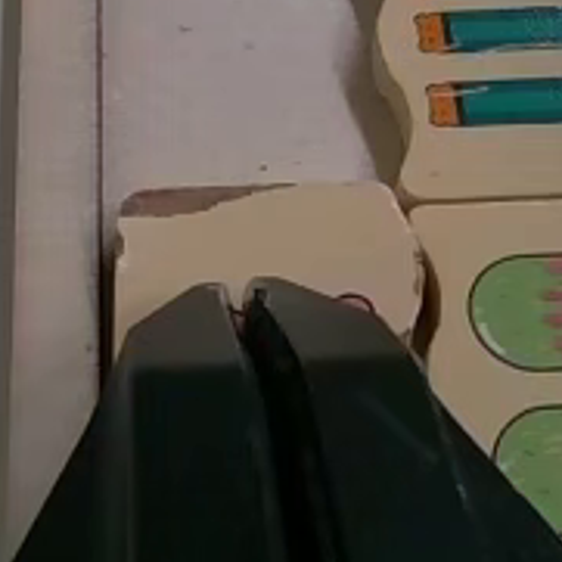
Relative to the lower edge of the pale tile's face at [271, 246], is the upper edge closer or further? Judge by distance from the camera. further
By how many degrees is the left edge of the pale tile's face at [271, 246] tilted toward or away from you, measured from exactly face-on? 3° toward
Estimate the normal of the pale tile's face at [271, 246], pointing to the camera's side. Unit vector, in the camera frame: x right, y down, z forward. [0.06, -0.47, -0.88]
